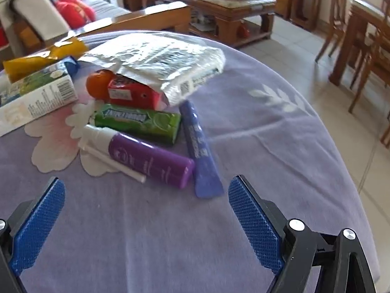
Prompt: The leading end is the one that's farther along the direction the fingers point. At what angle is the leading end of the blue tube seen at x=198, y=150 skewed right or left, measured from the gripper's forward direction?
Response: left by 8°

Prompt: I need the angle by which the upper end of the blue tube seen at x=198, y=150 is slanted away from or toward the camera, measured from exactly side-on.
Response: away by 31°

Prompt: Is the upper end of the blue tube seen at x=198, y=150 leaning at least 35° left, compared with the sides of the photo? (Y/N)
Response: N

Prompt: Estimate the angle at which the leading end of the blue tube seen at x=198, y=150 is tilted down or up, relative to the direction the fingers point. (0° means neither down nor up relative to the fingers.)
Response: up by 35°

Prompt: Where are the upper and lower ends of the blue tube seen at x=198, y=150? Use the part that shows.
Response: x=183, y=101 and x=212, y=198

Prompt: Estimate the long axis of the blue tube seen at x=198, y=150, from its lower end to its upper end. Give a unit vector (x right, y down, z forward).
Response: x=-0.24, y=-0.83, z=0.51

